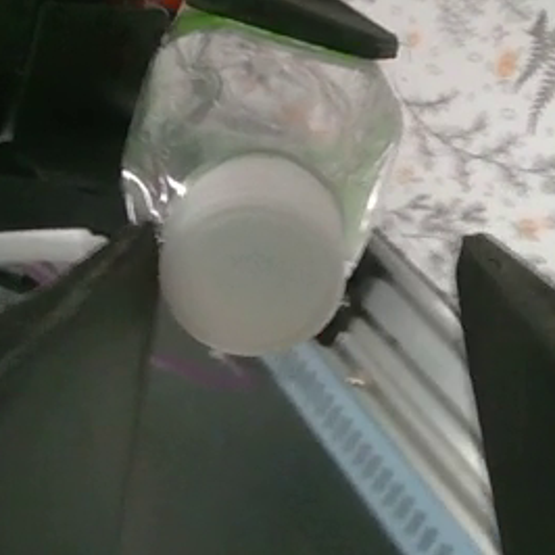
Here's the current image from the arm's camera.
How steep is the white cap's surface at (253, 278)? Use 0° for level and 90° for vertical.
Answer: 59 degrees.
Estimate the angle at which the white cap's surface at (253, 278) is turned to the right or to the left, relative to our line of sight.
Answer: 1 degree right.
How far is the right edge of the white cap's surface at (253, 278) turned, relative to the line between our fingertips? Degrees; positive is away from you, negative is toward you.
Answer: 5
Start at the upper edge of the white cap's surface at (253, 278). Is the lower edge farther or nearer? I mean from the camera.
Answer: Farther.
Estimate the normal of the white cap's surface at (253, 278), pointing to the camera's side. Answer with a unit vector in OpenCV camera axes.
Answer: x=0.04, y=0.44, z=-0.90
